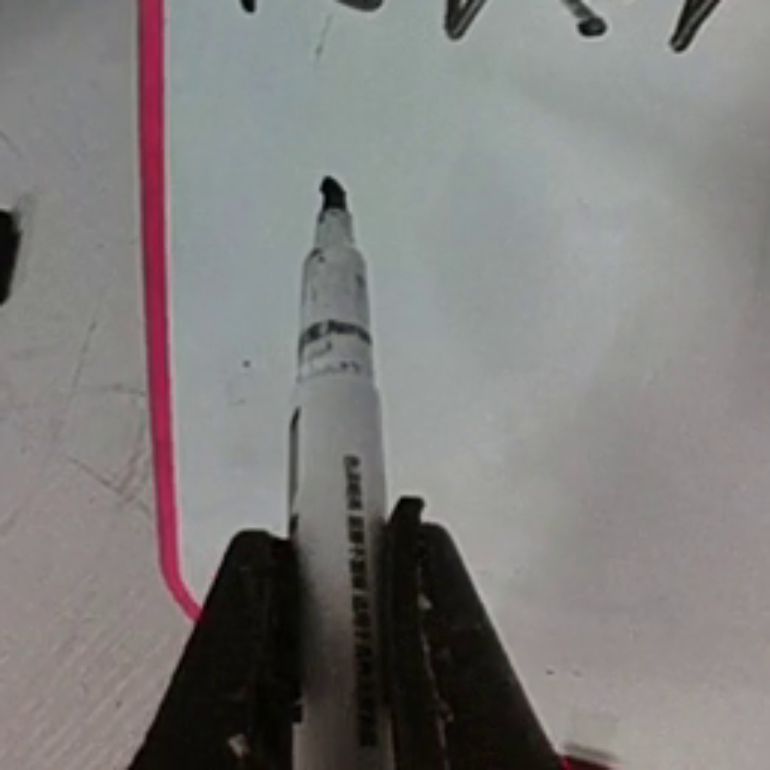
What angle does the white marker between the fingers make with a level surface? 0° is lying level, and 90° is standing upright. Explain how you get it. Ends: upper [331, 180]; lower [344, 769]
Axis, lower to upper (right, down, forward): x=-0.05, y=-0.73, z=0.68
Up: x=-0.20, y=-0.31, z=-0.93
Result: 23°
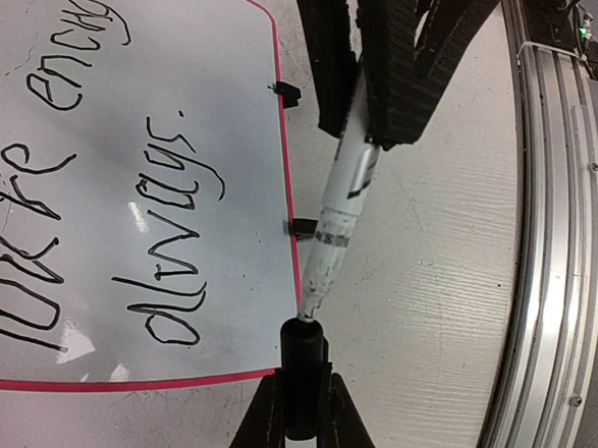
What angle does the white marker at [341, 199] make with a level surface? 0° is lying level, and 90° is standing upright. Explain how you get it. Ends: lower [308, 322]; upper [371, 76]
Axis, upper to lower (right, down, forward): x=-0.23, y=0.95, z=0.21
Up: x=-0.25, y=-0.29, z=-0.92
Result: 24°
